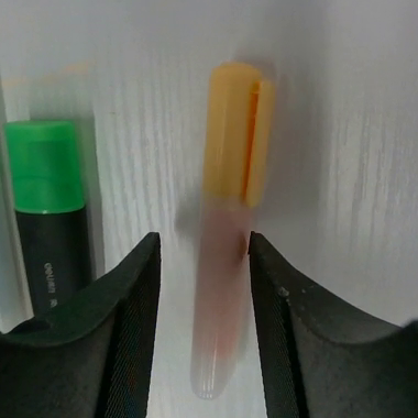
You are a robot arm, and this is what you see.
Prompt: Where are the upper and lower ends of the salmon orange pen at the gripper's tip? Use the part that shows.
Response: (x=244, y=63) and (x=209, y=398)

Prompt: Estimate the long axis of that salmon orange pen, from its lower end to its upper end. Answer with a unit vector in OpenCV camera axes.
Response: (0.08, -0.91, -0.40)

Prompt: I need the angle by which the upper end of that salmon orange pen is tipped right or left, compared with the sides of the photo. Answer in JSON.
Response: {"direction": "right", "degrees": 6}

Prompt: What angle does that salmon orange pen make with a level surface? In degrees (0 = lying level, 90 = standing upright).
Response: 6°

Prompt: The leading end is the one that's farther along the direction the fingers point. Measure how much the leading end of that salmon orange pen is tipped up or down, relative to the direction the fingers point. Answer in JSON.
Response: {"direction": "up", "degrees": 61}

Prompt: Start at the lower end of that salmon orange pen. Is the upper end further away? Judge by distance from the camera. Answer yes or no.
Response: no

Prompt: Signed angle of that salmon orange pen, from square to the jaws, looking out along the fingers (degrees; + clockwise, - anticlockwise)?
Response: 6

